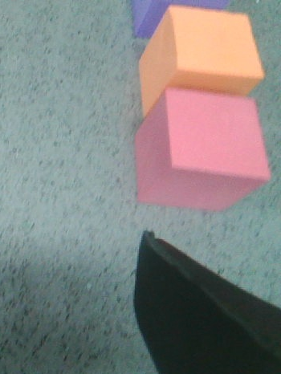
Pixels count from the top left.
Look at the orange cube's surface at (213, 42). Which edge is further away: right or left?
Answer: right
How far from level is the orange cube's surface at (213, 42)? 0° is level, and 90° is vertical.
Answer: 1°
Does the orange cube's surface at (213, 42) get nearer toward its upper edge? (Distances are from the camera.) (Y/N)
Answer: N
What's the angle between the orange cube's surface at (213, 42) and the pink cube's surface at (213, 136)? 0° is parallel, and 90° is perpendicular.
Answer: 0°
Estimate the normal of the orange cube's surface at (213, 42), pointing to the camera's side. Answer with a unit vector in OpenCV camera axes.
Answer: (0.32, -0.41, -0.85)
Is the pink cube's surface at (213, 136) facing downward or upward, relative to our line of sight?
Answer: up
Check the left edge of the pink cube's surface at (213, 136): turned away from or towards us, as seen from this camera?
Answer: towards
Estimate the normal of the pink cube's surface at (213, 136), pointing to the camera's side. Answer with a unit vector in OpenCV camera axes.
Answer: (0.33, -0.40, -0.85)
